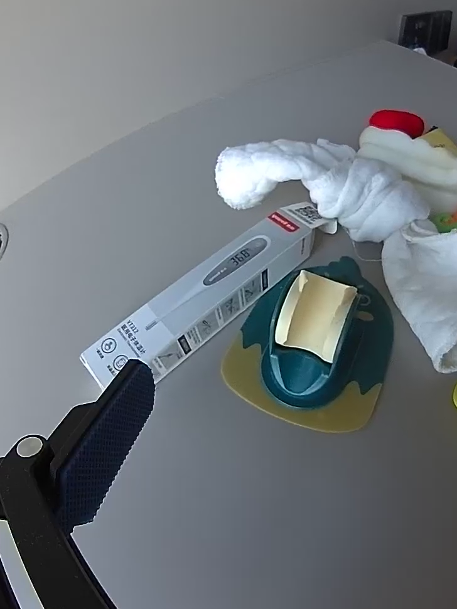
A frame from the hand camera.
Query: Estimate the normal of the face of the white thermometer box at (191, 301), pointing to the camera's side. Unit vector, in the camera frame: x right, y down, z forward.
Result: [-0.11, -0.53, -0.84]
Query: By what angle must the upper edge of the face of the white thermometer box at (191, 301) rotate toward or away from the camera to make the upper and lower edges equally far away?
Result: turn it toward the camera by 33°
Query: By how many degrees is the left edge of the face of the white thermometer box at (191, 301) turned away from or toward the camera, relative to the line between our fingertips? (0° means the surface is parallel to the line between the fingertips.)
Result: toward the camera by 3°
